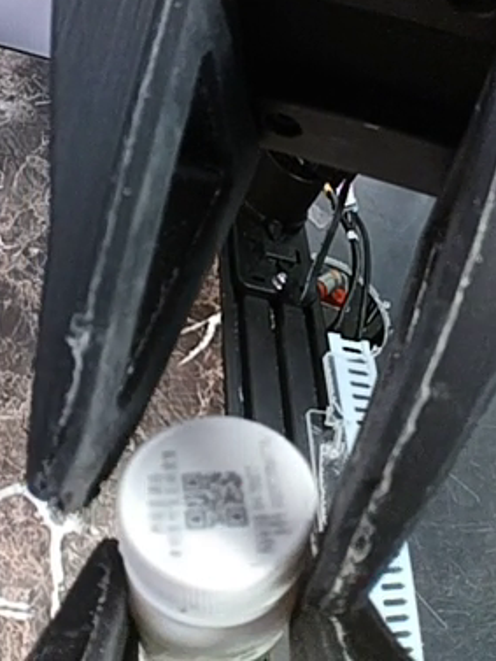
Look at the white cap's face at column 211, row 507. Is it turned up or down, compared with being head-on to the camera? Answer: Up.
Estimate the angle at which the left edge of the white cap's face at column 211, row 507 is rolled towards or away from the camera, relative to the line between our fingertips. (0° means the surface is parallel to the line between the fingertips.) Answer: Towards by 2°.
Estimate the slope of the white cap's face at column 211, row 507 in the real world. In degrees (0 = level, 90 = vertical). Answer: 22°.
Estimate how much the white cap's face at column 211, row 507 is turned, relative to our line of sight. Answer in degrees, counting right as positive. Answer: 2
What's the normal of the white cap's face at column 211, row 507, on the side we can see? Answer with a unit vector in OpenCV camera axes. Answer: (0.07, -0.69, -0.72)
